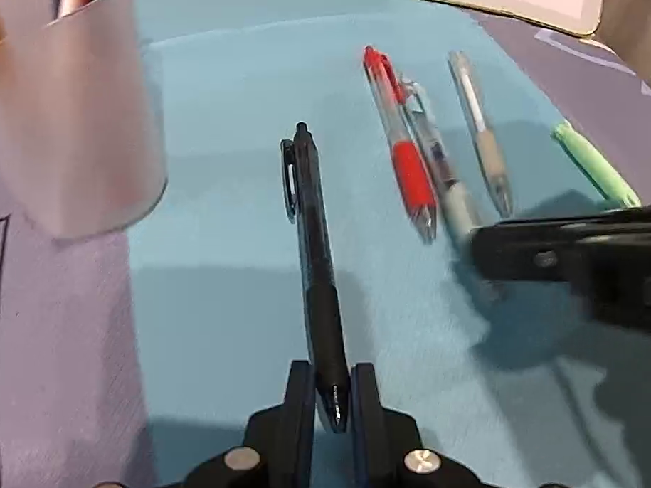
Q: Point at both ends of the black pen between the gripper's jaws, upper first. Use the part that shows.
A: (295, 123) and (341, 432)
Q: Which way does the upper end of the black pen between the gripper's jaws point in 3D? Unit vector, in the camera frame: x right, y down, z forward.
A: [-0.13, -0.75, 0.65]
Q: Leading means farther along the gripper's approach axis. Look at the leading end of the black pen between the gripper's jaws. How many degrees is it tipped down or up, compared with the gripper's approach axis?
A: up by 37 deg
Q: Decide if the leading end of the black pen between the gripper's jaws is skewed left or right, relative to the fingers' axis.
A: left
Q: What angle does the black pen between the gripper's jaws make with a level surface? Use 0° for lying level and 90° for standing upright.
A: 7 deg
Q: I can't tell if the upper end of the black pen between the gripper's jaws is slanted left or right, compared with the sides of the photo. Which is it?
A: left
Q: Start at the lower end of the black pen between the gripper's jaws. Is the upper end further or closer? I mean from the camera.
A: further
